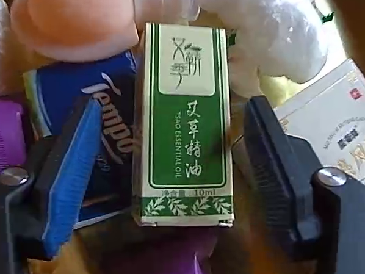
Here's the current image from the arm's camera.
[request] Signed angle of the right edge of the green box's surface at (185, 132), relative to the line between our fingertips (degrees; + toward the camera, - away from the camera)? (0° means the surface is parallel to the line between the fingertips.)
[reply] -7
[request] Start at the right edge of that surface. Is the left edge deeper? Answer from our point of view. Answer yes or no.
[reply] no
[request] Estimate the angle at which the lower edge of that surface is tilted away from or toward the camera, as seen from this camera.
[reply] toward the camera by 10 deg
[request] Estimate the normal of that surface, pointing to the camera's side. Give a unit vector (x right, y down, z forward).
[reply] [0.17, -0.16, -0.97]
